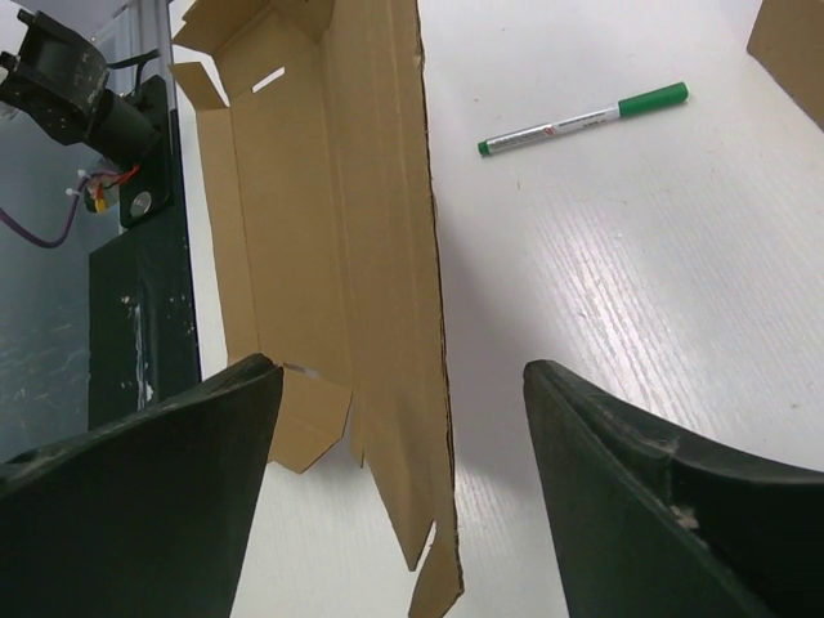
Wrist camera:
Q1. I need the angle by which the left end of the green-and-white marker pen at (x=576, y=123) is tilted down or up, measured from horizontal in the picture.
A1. Down by 16 degrees

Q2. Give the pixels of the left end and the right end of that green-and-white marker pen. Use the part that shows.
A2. (x=478, y=150) and (x=688, y=91)

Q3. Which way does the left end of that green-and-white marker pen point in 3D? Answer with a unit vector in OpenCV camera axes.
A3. x=-0.91, y=0.16, z=0.39

